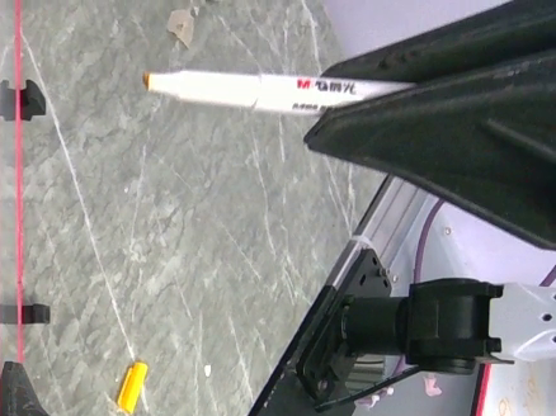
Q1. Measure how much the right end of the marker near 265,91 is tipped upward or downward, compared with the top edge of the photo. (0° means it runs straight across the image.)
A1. down by 3 degrees

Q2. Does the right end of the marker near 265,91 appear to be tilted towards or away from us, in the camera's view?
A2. away

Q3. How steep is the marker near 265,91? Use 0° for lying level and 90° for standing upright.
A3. 37 degrees

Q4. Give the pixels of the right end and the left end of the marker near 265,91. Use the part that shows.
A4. 408,98 and 141,85

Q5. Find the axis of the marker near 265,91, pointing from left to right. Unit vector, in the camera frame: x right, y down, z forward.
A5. x=0.95, y=0.11, z=0.29

